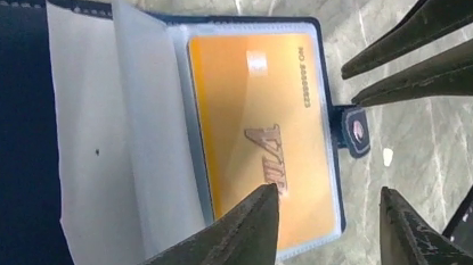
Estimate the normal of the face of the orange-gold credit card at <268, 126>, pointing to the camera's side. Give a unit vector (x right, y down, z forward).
x=0.47, y=-0.01, z=-0.88
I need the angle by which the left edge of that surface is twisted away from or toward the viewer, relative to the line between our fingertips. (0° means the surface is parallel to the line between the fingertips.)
toward by 41°
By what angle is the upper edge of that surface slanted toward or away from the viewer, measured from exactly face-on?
away by 1°
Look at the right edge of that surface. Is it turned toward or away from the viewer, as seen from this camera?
away
